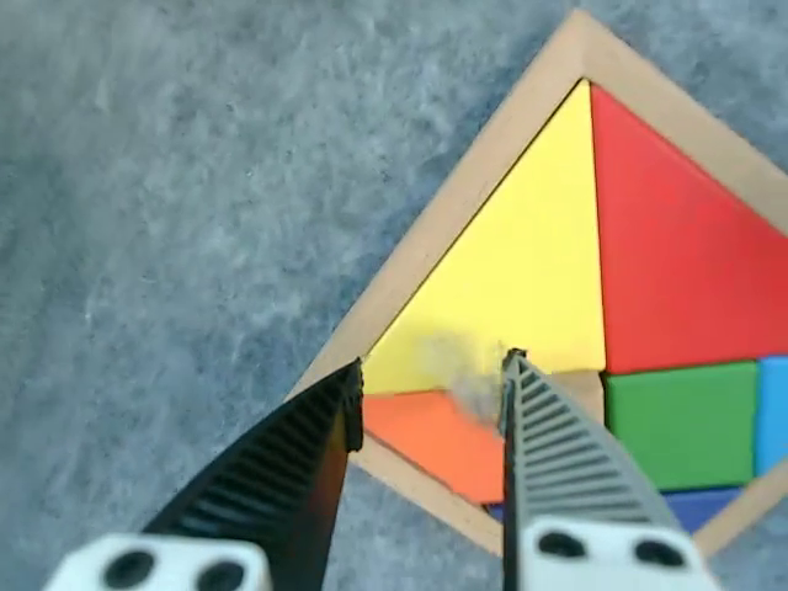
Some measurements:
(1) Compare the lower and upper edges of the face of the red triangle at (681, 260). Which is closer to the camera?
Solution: Upper.
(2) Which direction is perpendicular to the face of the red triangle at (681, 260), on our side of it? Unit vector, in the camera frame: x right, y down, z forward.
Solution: x=-0.09, y=0.28, z=-0.95
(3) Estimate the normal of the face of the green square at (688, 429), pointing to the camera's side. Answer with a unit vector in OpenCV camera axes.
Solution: x=-0.09, y=0.31, z=-0.95
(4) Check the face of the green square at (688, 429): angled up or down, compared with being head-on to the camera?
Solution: Down.
